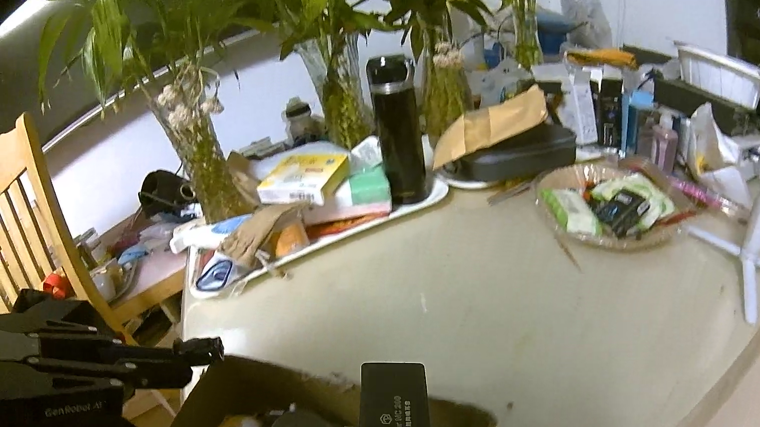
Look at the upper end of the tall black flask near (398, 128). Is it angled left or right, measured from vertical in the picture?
left
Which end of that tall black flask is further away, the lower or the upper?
the lower end
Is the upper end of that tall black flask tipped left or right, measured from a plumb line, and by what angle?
right by 1°
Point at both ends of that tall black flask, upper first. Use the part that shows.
(385, 55) and (410, 203)
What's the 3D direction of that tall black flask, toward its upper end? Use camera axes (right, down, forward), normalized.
(-0.18, -0.87, -0.45)
